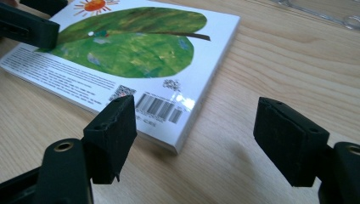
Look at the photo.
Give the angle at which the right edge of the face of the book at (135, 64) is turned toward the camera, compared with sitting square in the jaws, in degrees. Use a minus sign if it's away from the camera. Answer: 7
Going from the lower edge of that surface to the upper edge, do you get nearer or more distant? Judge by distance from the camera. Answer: more distant
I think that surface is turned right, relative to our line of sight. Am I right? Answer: no
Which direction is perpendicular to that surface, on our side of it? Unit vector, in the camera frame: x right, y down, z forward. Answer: (-0.11, -0.51, -0.85)
